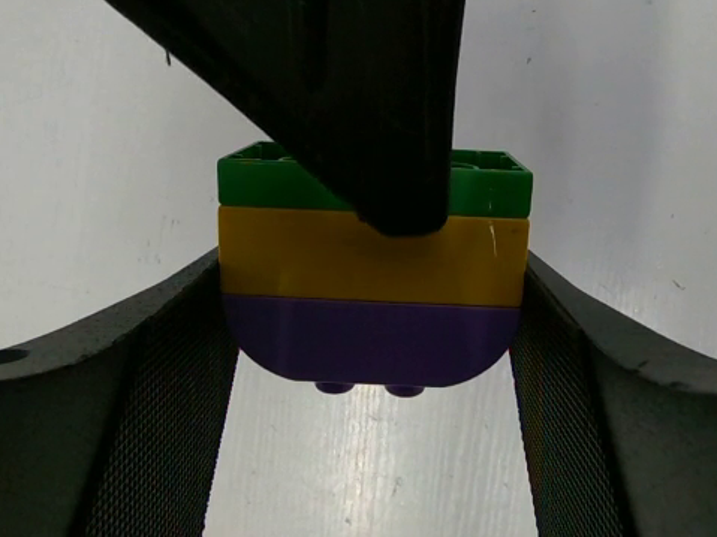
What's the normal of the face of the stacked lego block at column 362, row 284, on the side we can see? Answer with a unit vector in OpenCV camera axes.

x=-0.08, y=0.30, z=-0.95

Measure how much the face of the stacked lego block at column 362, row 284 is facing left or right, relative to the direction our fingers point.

1° left

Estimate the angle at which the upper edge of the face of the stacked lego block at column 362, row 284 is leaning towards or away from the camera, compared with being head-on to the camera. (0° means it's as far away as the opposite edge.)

19° towards

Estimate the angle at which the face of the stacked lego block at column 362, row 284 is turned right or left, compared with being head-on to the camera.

5° left

